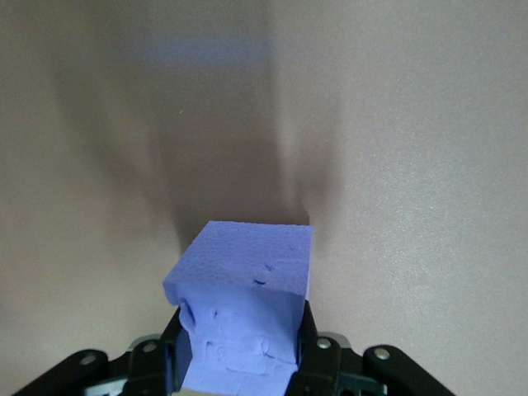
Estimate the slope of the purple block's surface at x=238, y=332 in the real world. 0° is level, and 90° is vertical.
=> 1°
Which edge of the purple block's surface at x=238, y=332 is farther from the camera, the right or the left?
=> left
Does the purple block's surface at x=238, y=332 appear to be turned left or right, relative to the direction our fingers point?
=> left
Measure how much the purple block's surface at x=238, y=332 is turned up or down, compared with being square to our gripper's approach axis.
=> down by 10°
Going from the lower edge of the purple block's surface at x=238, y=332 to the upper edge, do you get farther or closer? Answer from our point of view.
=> closer
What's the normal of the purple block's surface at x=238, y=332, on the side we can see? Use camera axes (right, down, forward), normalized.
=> [-0.16, 0.29, -0.94]
